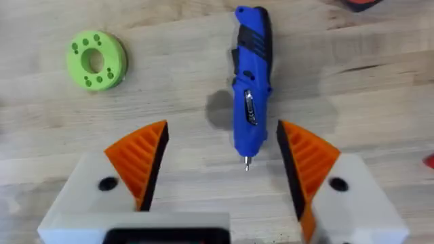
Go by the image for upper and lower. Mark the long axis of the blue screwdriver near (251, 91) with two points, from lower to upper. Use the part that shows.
(248, 170) and (254, 6)
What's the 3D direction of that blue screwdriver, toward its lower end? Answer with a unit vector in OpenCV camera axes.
[-0.02, 0.99, 0.14]
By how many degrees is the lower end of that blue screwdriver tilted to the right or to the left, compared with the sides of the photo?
Left by 2°
